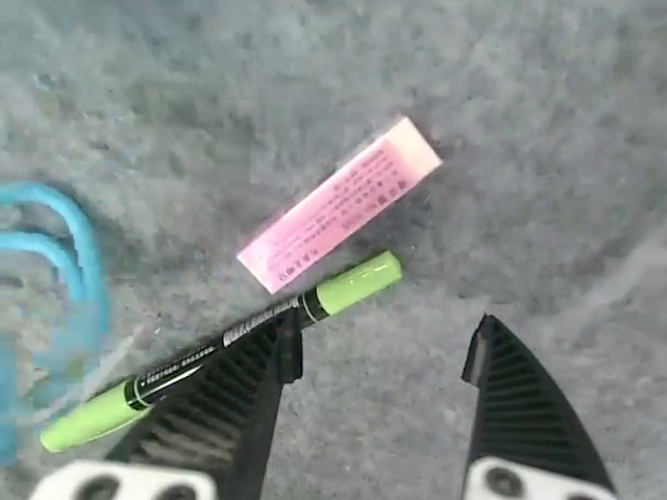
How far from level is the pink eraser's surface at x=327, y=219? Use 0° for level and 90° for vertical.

5°

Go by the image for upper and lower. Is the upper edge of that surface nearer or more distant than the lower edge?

Nearer

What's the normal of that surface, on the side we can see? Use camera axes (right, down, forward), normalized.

x=-0.11, y=0.32, z=-0.94

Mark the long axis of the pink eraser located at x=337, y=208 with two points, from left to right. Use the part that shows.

x=252, y=276 and x=425, y=138

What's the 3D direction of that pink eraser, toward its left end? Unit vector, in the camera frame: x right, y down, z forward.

x=-0.76, y=0.58, z=0.28

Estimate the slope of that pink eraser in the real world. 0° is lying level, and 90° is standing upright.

0°

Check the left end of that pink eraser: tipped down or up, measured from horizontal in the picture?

Down

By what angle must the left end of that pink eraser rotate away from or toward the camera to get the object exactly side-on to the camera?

Turn it toward the camera by 13°

